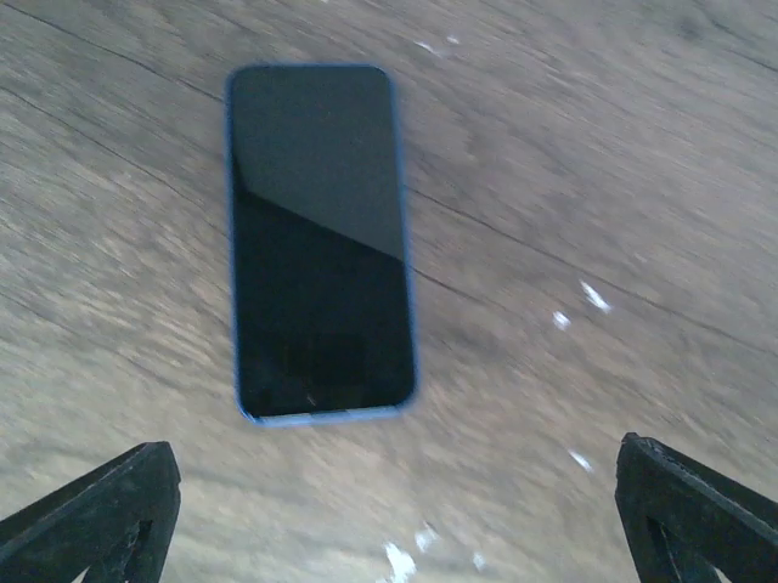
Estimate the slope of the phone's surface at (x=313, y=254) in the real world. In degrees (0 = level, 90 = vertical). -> 1°
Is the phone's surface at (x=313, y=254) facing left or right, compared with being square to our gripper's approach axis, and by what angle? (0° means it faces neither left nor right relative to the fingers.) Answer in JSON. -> {"direction": "right", "degrees": 7}
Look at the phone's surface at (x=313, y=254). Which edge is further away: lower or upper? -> Upper
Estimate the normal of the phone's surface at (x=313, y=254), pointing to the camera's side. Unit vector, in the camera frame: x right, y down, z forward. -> (0.09, -0.13, -0.99)
